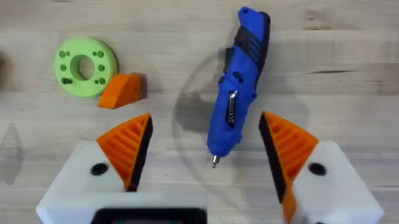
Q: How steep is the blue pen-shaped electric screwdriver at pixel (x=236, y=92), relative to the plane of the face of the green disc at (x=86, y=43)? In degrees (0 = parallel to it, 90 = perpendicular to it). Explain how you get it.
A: Ends: upper (x=261, y=10); lower (x=213, y=168)
Axis, lower to upper (right, down, forward): (0.27, -0.95, -0.13)
Other normal: (-0.09, 0.17, -0.98)
Result: 3 deg
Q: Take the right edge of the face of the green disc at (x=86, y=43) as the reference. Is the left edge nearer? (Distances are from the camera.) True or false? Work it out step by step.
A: Normal (right, down, forward): (-0.09, 0.17, -0.98)
Result: False
